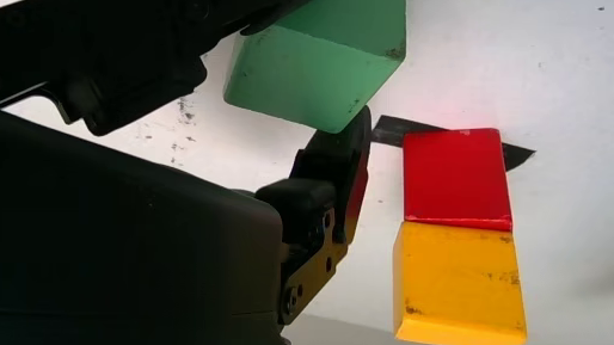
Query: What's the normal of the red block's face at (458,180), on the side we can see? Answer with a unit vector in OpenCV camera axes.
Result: (-0.24, -0.44, -0.87)
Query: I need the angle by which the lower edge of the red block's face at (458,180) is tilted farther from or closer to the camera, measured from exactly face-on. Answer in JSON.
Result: {"direction": "closer", "degrees": 25}
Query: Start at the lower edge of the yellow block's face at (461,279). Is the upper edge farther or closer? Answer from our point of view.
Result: farther
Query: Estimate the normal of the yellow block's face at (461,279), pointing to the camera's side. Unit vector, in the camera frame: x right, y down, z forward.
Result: (-0.07, -0.44, -0.90)
